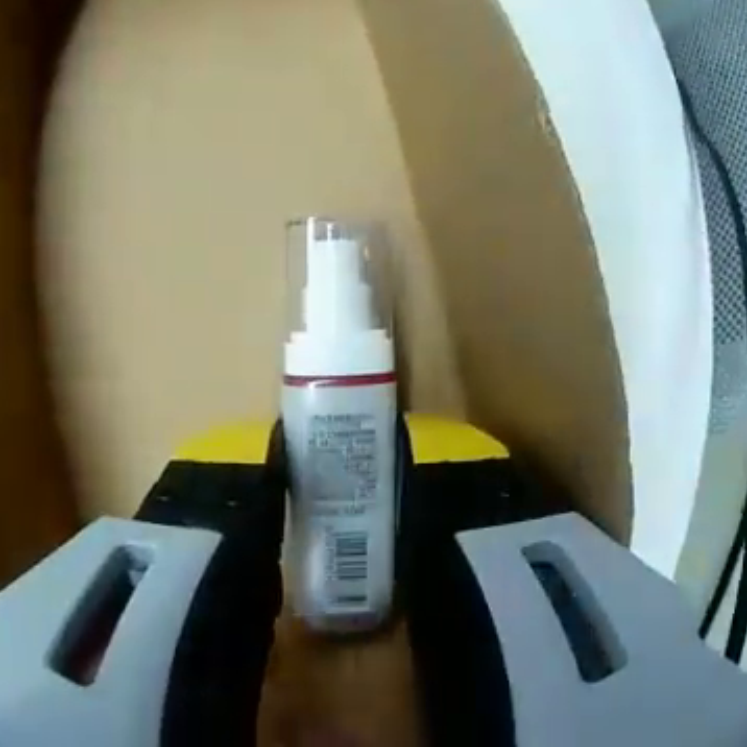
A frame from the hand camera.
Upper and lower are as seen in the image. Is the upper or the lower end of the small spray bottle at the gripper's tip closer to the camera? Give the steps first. Ends: upper column 333, row 216; lower column 349, row 631
Axis, lower to upper (right, down, forward): [-0.05, -1.00, -0.08]
Result: Upper.
